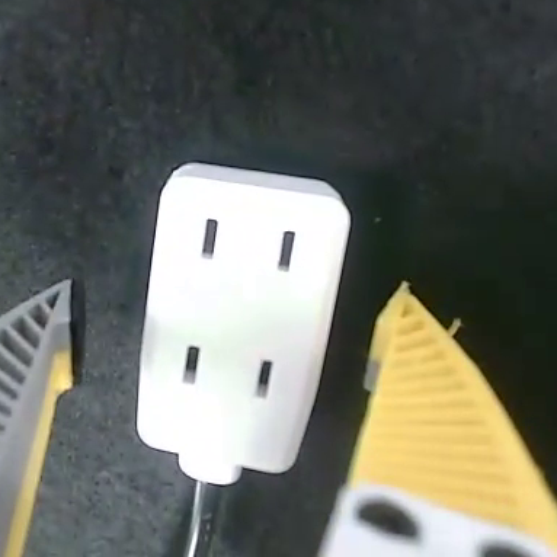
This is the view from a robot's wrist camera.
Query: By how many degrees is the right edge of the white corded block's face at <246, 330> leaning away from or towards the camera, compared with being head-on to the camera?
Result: 0°
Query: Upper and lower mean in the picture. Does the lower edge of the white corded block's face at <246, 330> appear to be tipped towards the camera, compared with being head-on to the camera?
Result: no
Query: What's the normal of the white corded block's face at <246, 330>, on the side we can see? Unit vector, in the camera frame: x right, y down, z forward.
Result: x=0.05, y=0.28, z=-0.96
